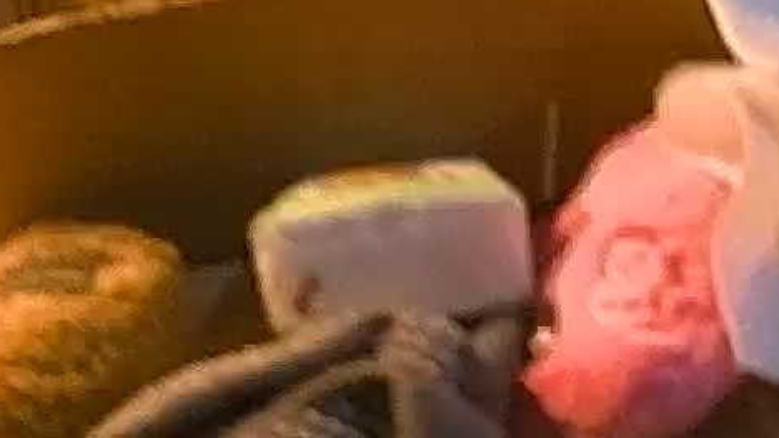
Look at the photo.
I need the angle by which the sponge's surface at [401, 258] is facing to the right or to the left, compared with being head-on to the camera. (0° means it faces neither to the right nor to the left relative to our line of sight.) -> 3° right
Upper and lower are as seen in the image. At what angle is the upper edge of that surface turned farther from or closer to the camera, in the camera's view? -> 7° closer
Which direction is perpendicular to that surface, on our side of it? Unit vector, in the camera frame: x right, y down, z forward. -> (0.04, 0.09, -1.00)
